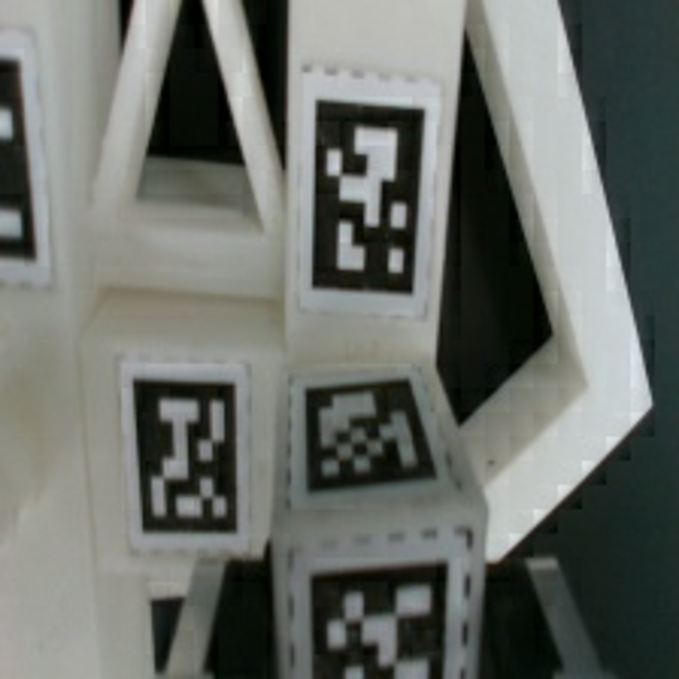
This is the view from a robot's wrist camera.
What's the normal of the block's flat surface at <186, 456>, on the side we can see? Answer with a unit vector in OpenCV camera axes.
x=0.04, y=0.34, z=-0.94
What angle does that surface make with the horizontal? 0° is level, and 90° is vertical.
2 degrees
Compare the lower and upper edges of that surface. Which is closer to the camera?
the upper edge
